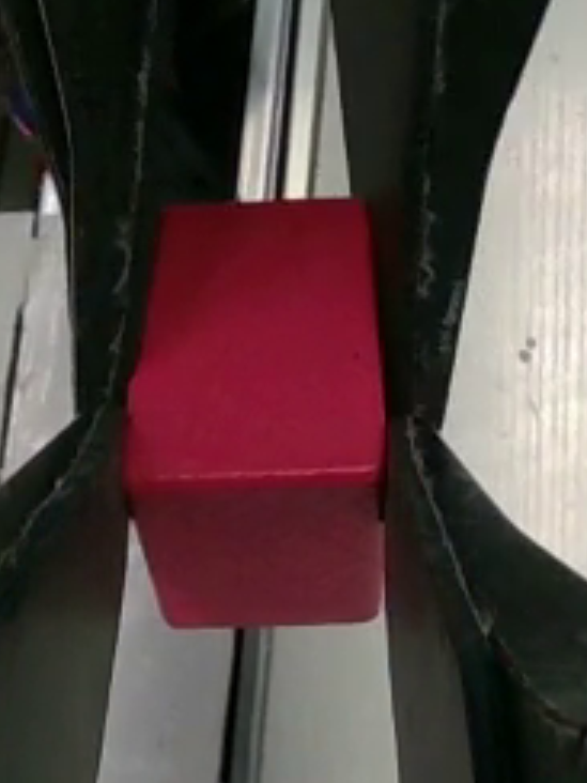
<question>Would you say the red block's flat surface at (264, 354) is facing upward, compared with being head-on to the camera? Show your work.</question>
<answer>Normal (right, down, forward): (-0.04, -0.54, -0.84)
Result: Yes</answer>
